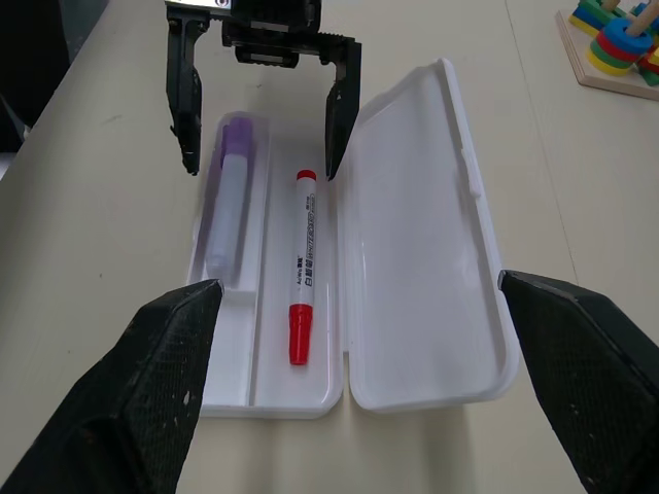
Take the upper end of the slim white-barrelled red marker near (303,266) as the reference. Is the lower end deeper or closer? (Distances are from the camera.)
Closer
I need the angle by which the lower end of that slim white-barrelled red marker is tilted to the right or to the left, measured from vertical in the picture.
To the left by 3 degrees
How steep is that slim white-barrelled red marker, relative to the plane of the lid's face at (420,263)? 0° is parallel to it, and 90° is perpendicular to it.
1 degree
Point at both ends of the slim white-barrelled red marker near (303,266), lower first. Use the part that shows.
(298,365) and (309,170)
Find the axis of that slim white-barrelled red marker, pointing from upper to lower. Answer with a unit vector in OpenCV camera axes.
[-0.02, 0.85, -0.52]
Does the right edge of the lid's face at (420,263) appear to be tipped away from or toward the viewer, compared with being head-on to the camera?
Toward the viewer
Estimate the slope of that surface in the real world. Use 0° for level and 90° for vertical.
62 degrees
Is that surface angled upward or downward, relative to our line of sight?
Upward
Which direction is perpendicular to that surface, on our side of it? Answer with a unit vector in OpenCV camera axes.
[-0.78, -0.32, -0.54]
